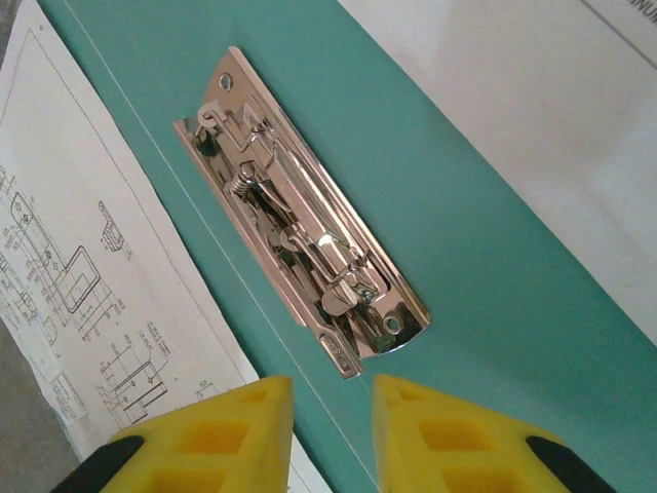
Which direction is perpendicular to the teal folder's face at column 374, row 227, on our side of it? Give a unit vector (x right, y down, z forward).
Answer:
x=-0.55, y=0.24, z=-0.80
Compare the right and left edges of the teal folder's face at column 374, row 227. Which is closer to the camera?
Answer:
right
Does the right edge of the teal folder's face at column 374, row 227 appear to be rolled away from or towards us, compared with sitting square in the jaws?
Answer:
towards
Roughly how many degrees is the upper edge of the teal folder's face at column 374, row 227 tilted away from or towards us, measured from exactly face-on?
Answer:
13° towards
